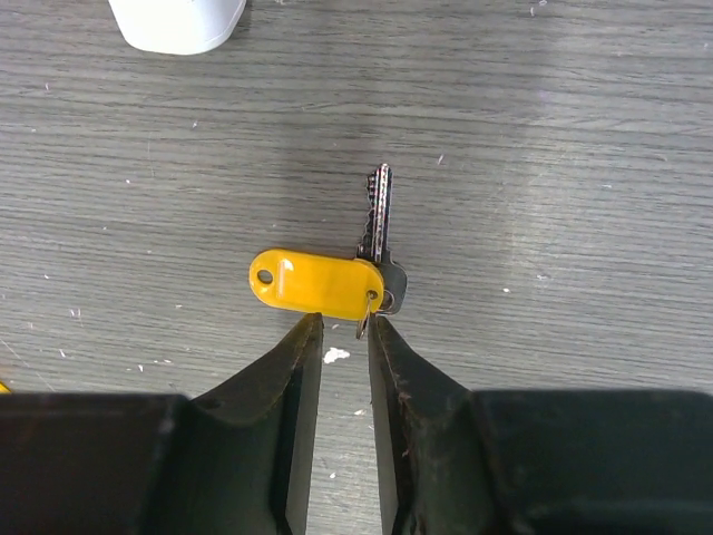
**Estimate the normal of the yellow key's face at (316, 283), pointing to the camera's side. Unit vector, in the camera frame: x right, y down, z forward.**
x=-0.15, y=0.28, z=-0.95

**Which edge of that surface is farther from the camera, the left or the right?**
left

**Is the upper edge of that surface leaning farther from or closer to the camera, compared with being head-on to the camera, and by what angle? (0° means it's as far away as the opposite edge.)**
19 degrees closer

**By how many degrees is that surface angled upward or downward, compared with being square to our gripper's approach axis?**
33 degrees up

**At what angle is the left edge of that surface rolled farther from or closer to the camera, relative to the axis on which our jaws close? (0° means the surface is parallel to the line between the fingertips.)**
9 degrees farther

